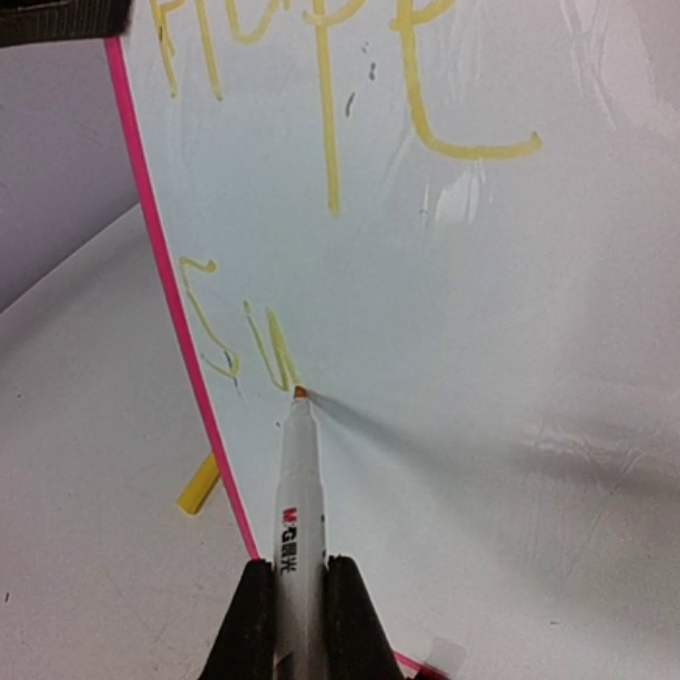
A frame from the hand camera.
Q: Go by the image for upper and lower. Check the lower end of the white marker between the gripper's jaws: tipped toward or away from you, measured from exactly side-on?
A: Toward.
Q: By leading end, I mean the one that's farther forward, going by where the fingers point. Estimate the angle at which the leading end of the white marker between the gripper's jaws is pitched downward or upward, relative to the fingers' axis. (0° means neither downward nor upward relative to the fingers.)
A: Down by 1 deg.
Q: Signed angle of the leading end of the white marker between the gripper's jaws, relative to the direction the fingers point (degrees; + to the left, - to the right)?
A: 0
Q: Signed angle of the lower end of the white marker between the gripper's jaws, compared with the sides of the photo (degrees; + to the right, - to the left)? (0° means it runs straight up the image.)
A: -1
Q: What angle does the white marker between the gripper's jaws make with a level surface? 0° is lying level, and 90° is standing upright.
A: 18 deg.
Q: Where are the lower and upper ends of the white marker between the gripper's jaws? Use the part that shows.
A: column 298, row 679 and column 302, row 387
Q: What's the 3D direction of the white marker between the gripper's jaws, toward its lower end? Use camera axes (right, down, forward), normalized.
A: [0.06, 0.49, -0.87]
